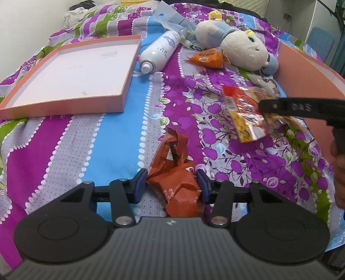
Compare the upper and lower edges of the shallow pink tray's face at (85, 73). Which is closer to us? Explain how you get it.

Normal (right, down, forward): [0.07, -0.62, -0.78]
Result: the lower edge

